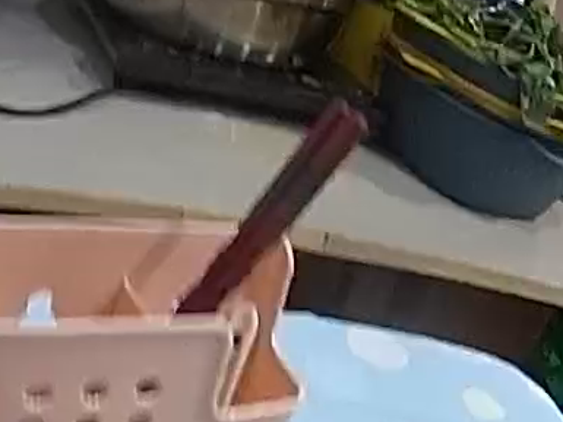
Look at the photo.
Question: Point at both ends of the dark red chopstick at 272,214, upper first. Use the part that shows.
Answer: 354,106 and 187,320

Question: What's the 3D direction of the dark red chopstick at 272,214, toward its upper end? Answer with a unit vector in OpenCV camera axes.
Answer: [0.63, -0.77, -0.12]

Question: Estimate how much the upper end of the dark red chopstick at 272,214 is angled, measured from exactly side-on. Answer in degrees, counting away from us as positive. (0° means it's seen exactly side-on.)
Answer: -8

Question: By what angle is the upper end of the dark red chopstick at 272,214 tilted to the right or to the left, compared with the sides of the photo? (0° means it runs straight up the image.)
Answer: 38 degrees right

